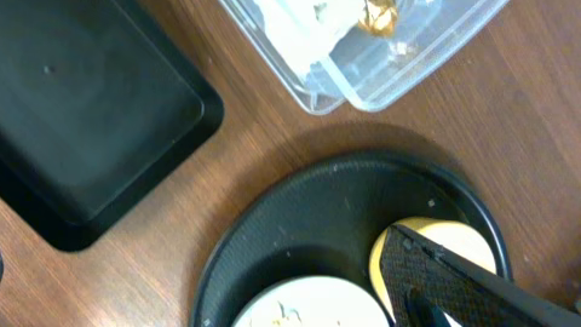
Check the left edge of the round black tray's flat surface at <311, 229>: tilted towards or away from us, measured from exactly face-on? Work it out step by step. Normal (right, down, forward): (0.40, 0.21, -0.89)
Result: Towards
